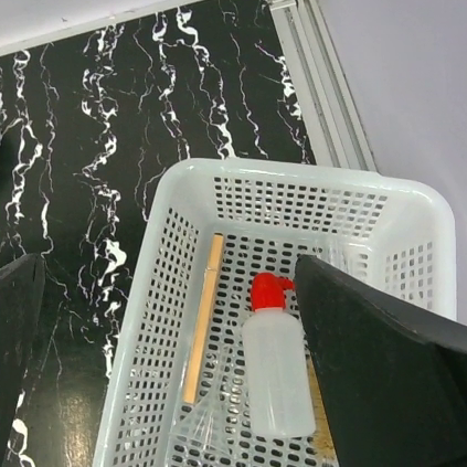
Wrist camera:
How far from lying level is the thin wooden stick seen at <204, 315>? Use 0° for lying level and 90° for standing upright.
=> 1°
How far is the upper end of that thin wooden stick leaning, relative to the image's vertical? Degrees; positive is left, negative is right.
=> -11
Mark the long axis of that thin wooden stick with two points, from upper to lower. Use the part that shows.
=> <219, 234> and <187, 403>
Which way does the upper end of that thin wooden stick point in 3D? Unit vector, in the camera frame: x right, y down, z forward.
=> x=0.18, y=-0.96, z=0.24
